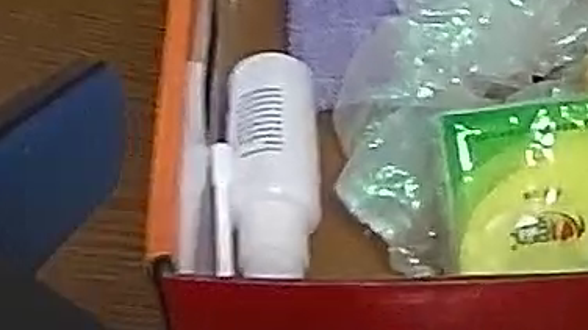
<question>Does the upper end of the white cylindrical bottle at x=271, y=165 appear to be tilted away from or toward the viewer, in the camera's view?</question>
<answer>away</answer>
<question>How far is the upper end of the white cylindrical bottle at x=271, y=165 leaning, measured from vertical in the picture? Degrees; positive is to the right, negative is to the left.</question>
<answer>-1</answer>
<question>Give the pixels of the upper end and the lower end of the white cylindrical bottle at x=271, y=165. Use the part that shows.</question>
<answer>x=269, y=52 and x=274, y=279</answer>
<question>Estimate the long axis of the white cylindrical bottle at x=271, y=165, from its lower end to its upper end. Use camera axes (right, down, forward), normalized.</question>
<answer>(-0.02, -0.84, 0.54)</answer>
